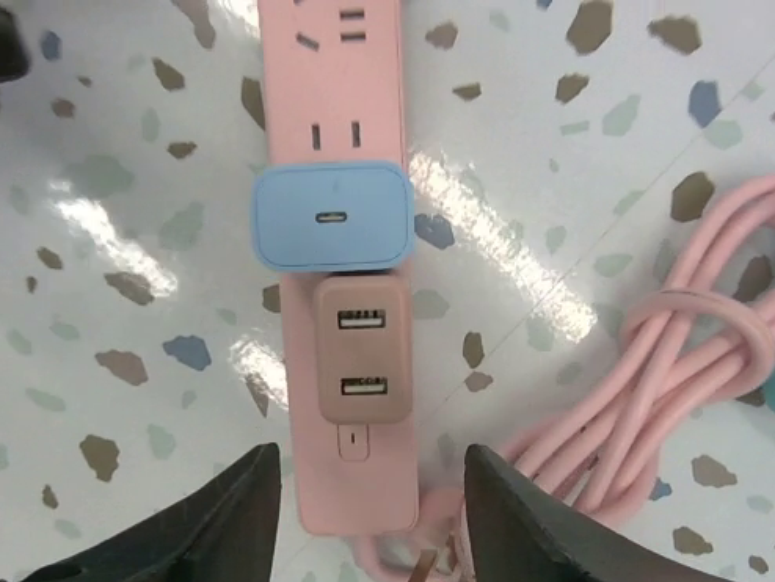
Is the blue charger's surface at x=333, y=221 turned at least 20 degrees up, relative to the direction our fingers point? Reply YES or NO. YES
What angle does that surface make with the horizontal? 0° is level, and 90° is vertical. 3 degrees
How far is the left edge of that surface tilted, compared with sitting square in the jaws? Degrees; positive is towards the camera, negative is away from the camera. -1
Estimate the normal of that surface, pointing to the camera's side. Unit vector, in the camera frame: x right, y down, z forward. [-0.01, 0.01, -1.00]
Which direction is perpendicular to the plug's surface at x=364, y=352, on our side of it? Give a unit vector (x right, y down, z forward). [-0.02, 0.05, -1.00]
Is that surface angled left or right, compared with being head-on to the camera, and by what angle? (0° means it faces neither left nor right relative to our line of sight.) 3 degrees left
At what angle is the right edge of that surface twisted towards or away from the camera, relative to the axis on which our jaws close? 2 degrees towards
